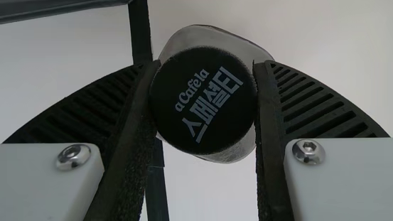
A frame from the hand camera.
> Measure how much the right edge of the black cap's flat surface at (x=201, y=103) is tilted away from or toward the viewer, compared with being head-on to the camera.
toward by 7 degrees
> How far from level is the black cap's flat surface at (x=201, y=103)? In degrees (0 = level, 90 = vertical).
13 degrees
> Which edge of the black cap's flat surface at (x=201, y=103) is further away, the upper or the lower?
lower
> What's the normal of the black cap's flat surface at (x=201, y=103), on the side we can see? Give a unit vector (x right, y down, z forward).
(-0.14, 0.21, -0.97)
